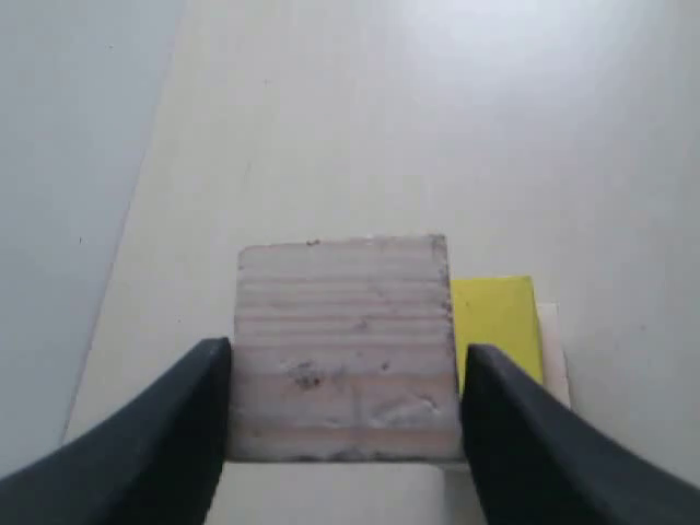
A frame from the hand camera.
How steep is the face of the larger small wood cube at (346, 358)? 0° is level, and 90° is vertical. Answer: 14 deg.
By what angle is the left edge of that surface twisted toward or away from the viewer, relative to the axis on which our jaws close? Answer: Away by 10 deg.
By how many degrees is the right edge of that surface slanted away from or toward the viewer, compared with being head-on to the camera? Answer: Toward by 10 deg.
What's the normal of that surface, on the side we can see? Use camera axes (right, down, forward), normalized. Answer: (-0.16, -0.30, -0.94)
